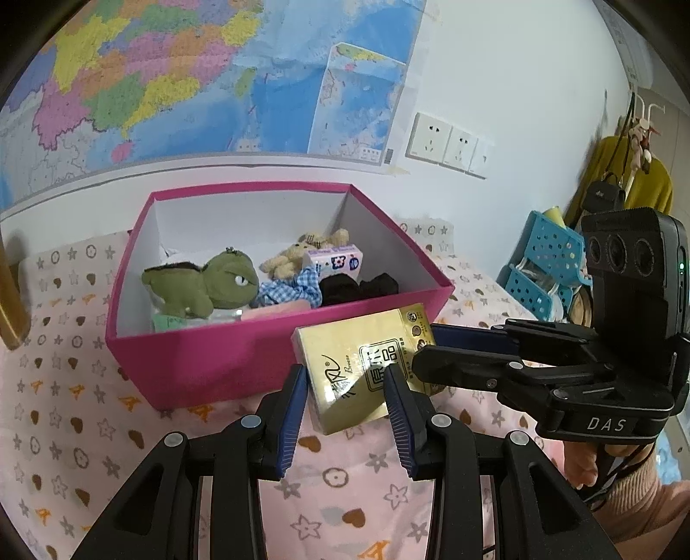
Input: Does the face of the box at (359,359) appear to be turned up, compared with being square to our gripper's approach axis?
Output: Yes
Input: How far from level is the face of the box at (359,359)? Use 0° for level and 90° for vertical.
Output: 32 deg
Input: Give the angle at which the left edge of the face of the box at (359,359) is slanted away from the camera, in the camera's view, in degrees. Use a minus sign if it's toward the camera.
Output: -21
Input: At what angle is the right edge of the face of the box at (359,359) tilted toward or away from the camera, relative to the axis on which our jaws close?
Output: 17 deg away
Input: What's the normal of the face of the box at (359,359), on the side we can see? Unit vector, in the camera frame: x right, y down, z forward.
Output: x=0.30, y=-0.34, z=-0.89
